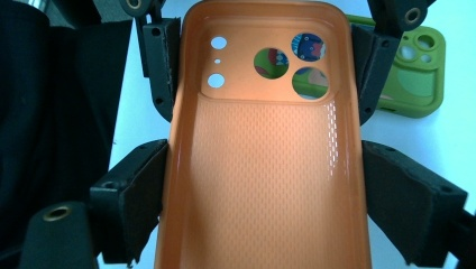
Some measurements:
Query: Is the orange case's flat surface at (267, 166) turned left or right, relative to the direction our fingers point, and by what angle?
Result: 3° left
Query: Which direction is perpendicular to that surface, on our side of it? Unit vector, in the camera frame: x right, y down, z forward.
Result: (-0.04, -0.25, -0.97)
